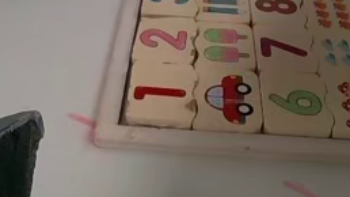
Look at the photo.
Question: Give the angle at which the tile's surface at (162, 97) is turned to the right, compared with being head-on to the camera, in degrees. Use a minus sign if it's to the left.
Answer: 3

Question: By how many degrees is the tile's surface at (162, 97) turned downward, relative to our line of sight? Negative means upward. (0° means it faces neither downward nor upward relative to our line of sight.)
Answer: -49

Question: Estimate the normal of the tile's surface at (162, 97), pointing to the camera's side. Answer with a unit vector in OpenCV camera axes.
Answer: (0.05, -0.76, -0.65)

